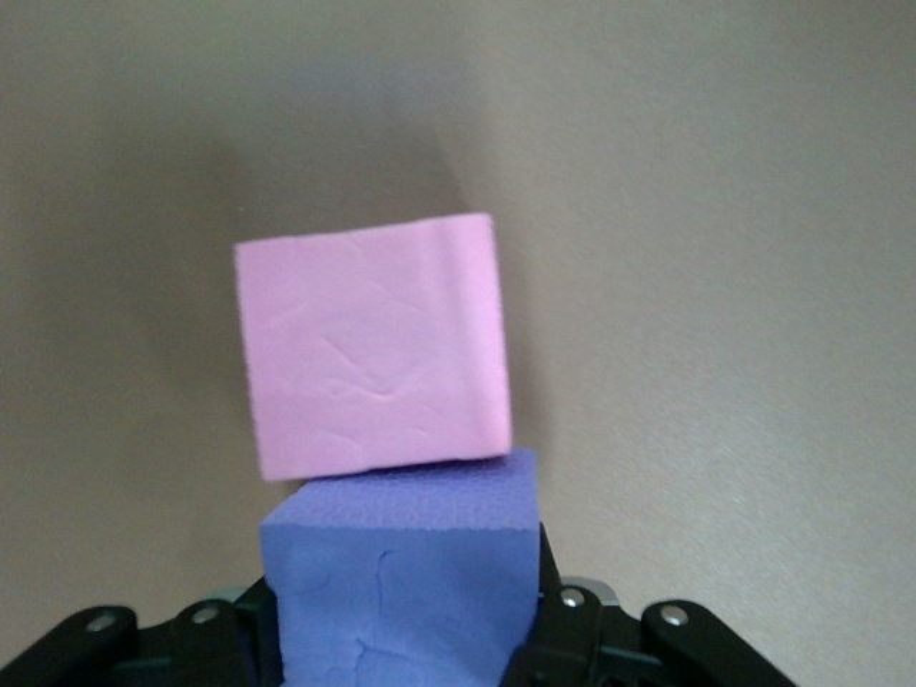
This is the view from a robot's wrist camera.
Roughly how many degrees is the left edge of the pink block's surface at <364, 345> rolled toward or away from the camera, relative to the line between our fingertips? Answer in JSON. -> {"direction": "away", "degrees": 3}
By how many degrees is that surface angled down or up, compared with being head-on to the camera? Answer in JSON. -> {"direction": "down", "degrees": 2}
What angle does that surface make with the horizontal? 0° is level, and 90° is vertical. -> 4 degrees
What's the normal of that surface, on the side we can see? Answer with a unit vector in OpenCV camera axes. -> (-0.06, 0.03, -1.00)
